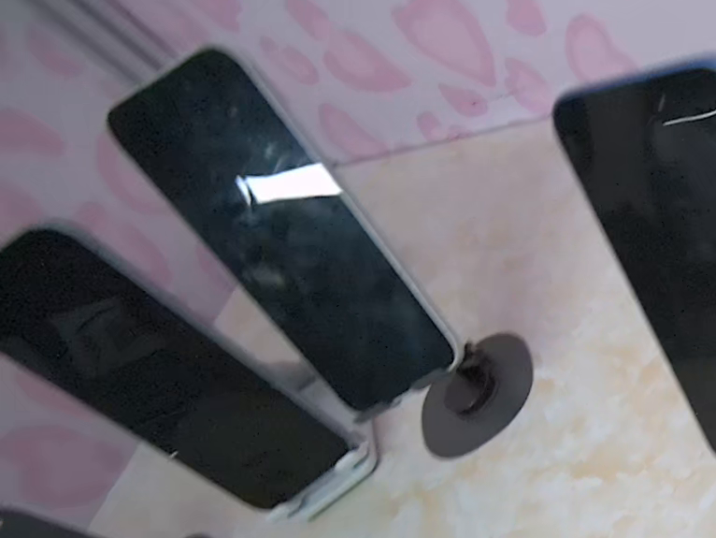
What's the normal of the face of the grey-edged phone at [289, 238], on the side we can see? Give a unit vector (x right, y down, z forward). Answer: (-0.51, 0.15, -0.85)
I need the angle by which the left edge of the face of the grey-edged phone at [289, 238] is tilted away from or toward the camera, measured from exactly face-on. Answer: away by 34 degrees
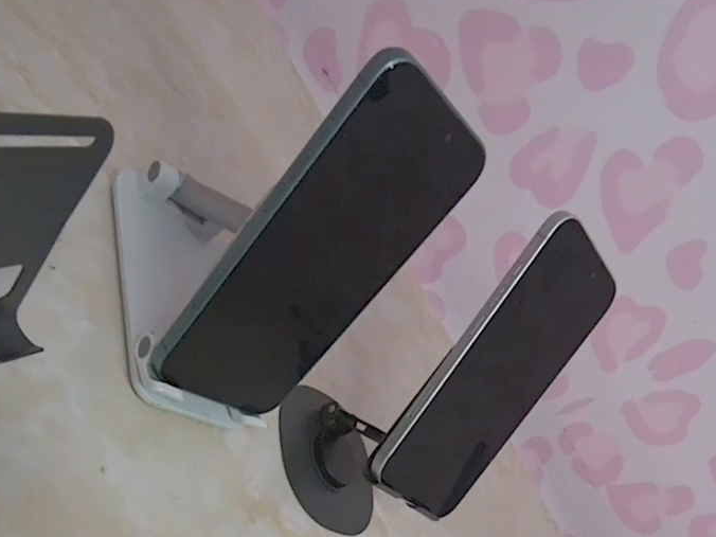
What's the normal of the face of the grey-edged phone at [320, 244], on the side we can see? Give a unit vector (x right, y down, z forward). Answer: (0.43, 0.61, -0.66)
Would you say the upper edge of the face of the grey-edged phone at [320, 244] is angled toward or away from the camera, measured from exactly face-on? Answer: toward
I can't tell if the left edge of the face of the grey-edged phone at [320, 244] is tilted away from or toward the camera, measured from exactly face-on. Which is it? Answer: toward
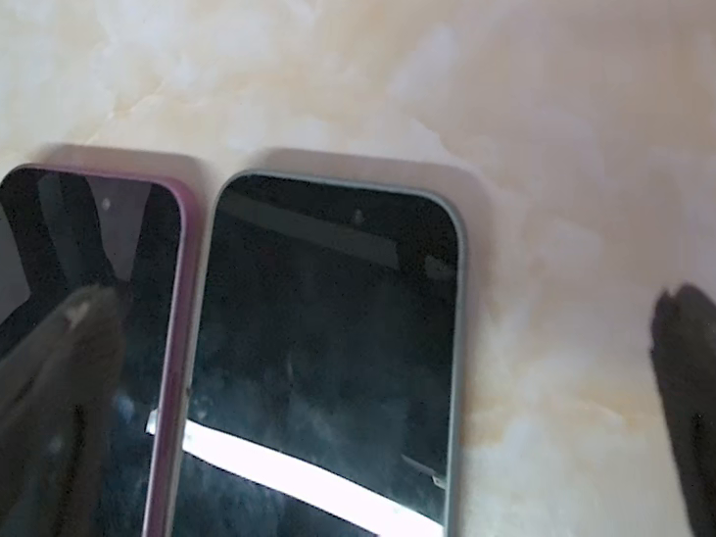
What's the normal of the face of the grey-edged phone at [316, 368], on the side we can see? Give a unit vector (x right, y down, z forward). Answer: (-0.35, 0.12, -0.93)
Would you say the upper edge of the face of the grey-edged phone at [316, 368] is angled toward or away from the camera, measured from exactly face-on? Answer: toward
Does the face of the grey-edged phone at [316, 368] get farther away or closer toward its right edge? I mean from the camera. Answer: closer
